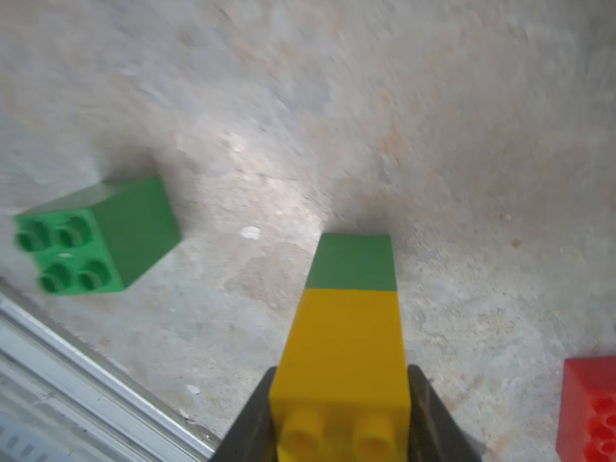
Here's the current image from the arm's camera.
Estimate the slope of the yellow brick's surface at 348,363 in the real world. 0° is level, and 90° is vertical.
89°
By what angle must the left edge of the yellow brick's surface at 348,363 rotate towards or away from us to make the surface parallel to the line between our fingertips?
0°
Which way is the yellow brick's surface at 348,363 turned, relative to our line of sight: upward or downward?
up
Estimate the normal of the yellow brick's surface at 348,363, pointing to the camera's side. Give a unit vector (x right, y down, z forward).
[-0.04, -0.88, -0.47]
